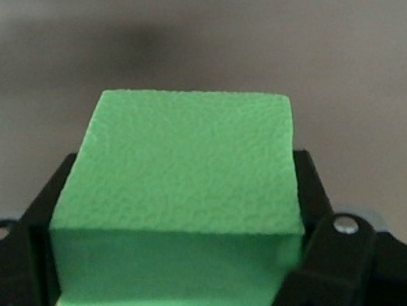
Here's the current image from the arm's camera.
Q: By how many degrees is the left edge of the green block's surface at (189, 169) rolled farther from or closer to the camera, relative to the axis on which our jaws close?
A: 0 degrees
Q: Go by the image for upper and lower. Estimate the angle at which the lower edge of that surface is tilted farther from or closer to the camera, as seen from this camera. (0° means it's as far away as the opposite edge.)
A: closer by 51 degrees
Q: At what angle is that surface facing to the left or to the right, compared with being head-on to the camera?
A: left by 4 degrees
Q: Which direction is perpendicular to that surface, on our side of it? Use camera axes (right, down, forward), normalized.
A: x=-0.03, y=-0.79, z=-0.61
